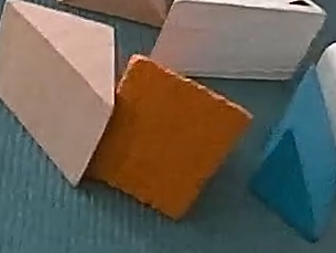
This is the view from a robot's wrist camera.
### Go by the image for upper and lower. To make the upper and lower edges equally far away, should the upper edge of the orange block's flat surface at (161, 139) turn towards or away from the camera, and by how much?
turn it 42 deg away from the camera

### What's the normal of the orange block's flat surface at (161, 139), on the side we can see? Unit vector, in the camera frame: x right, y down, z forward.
x=-0.14, y=0.65, z=-0.74

